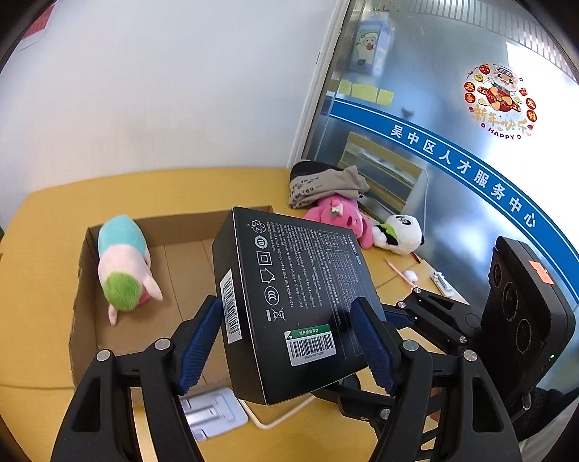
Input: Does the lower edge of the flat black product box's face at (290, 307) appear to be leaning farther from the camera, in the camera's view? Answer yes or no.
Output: no
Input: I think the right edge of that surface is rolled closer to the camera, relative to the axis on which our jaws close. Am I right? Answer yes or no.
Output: no
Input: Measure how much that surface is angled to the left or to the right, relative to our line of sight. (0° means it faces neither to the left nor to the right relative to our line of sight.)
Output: to the right by 31 degrees
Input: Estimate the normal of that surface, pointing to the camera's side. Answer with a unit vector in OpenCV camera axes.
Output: [0.49, -0.52, -0.70]
